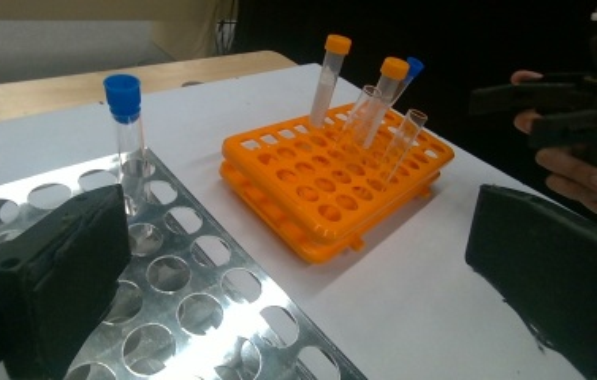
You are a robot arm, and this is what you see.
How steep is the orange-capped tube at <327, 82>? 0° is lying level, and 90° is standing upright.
83 degrees

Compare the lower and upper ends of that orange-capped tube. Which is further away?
lower

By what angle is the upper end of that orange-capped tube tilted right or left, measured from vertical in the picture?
right by 16 degrees

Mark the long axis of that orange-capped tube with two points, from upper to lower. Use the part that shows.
<340, 35> and <314, 126>

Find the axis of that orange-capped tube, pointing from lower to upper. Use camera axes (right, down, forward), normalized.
x=0.23, y=-0.80, z=-0.56

